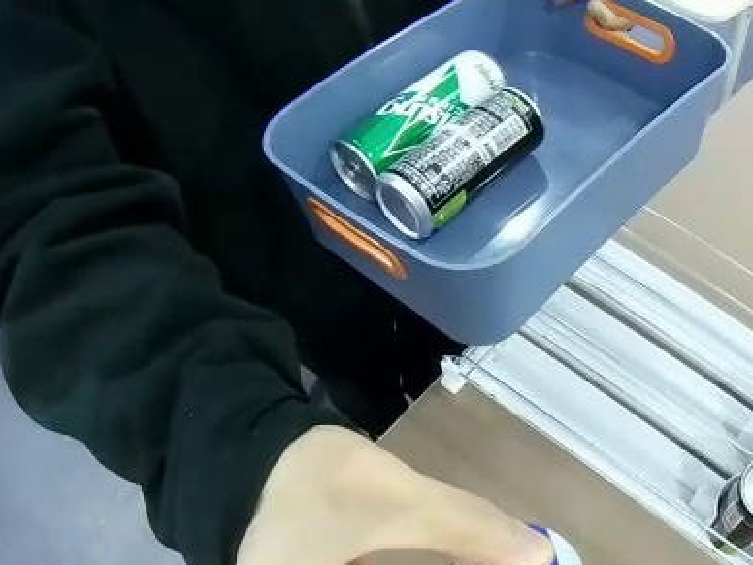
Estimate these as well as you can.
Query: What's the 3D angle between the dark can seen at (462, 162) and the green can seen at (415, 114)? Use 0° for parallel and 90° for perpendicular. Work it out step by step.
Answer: Ends: right (536, 106); left (390, 220)
Axis, left to right (right, down, forward): [0.72, -0.64, 0.27]
Other ends: right (495, 60); left (337, 173)
Other axis, left to right: [0.73, -0.64, 0.23]
Result: 2°
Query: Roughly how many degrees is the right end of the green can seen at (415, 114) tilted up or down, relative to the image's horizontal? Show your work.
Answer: Ends: right (495, 60); left (337, 173)
Result: Up by 36°
